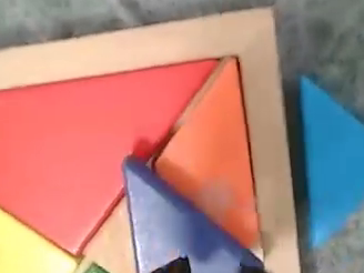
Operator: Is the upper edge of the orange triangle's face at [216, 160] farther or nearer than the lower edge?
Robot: Nearer.
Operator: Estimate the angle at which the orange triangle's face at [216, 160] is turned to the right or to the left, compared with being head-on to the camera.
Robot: Left by 6 degrees.
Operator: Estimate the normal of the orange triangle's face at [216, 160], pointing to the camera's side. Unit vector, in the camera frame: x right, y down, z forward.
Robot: x=-0.17, y=0.20, z=-0.96
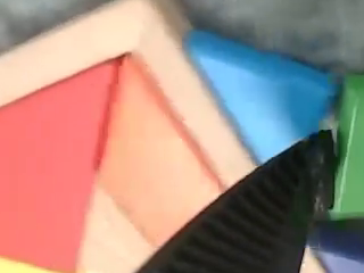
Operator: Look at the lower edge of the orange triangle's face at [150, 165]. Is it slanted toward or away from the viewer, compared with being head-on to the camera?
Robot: Away.
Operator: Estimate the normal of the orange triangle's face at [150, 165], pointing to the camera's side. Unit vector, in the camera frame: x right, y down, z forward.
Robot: x=-0.33, y=0.55, z=-0.77
